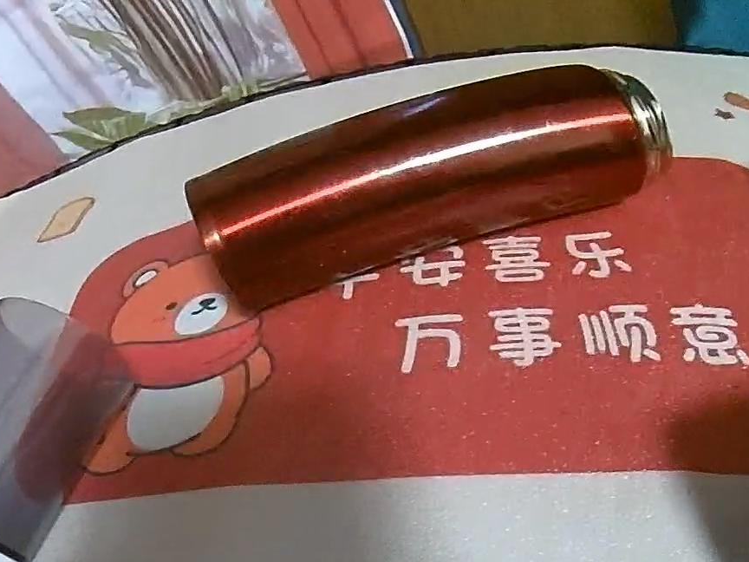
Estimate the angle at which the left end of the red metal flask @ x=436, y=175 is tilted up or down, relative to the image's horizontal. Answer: Down by 14°
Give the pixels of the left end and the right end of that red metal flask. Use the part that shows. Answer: x=206, y=250 and x=670, y=136
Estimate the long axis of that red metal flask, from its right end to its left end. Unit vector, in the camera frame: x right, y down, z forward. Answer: x=-0.95, y=0.32, z=-0.02
